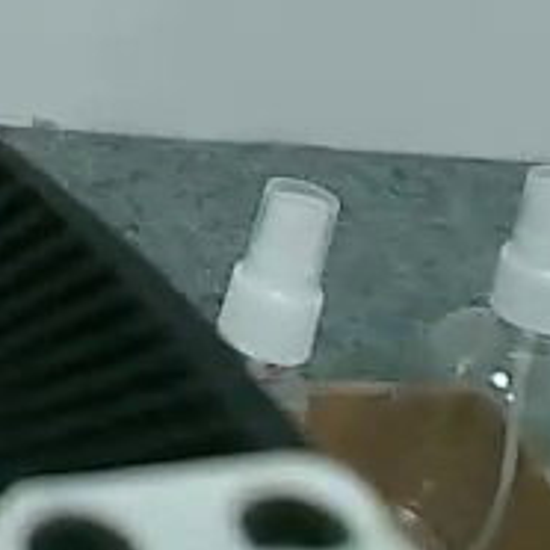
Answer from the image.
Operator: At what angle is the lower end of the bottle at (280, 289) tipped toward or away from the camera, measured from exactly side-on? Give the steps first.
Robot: Ends: lower (254, 401); upper (306, 181)
Axis, upper to lower (right, down, forward): [-0.26, 0.96, 0.10]
Result: Away by 6°
